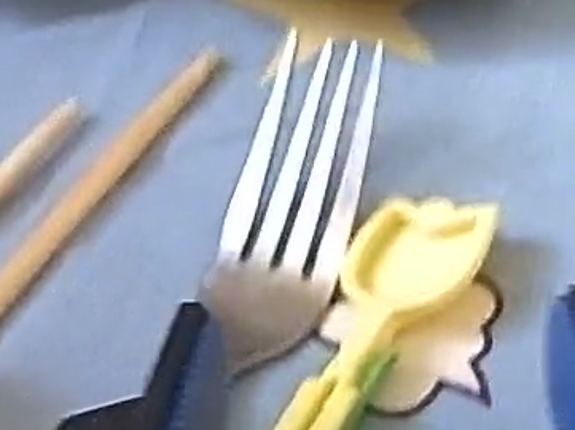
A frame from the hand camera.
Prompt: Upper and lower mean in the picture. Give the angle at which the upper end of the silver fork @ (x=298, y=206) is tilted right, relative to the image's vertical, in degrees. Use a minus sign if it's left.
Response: 20

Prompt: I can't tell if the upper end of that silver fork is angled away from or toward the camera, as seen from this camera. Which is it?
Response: away

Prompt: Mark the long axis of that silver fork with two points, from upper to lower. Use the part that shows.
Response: (x=360, y=38) and (x=237, y=374)

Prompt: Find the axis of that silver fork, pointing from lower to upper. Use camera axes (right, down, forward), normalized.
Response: x=0.29, y=-0.78, z=0.56

